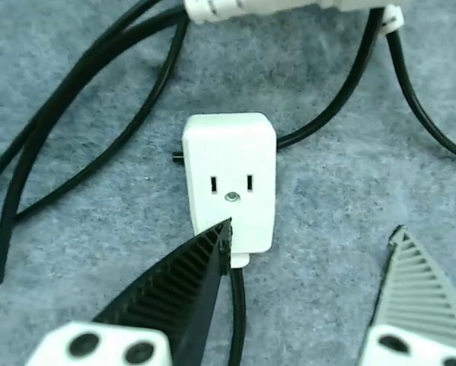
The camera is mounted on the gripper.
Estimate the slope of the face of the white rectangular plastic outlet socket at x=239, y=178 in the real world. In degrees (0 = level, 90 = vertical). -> 16 degrees
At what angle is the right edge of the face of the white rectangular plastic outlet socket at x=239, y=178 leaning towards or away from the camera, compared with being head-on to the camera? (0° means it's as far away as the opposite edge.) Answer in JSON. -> {"direction": "towards", "degrees": 1}
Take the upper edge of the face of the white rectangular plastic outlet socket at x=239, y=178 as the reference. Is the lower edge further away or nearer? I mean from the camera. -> Further away
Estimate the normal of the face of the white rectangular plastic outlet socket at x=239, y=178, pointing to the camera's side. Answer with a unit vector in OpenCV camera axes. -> [-0.05, 0.44, -0.89]
